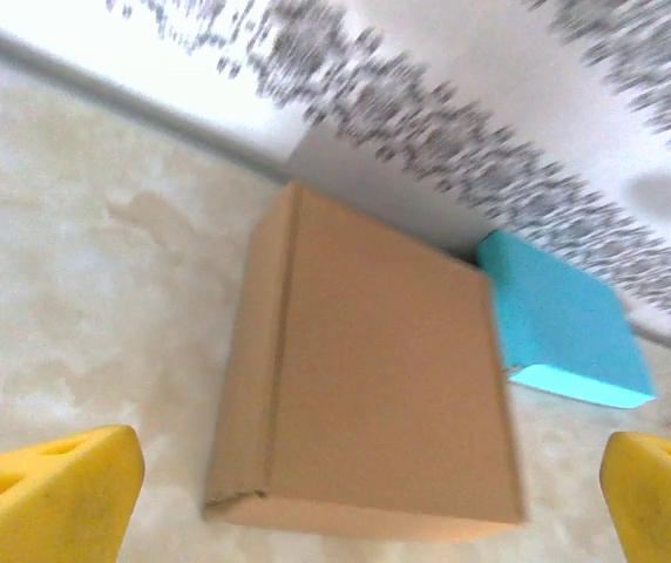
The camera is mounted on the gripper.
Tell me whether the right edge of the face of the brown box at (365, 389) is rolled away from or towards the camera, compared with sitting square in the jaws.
Away
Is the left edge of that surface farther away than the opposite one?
No
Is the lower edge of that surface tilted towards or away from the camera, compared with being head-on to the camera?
Towards
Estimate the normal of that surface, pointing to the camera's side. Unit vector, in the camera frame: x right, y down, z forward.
[0.55, -0.45, -0.71]
